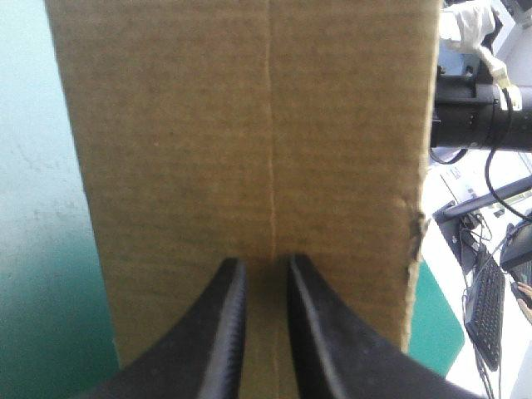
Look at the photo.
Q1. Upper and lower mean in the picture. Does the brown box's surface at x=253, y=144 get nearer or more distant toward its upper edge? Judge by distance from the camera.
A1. Nearer.

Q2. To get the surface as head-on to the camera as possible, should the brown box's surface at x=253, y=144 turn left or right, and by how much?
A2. Turn it 15 deg right.

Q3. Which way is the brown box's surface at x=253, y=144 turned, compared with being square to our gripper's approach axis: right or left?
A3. Left.

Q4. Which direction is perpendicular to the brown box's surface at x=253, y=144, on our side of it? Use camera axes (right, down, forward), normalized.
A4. x=-0.22, y=0.36, z=-0.91

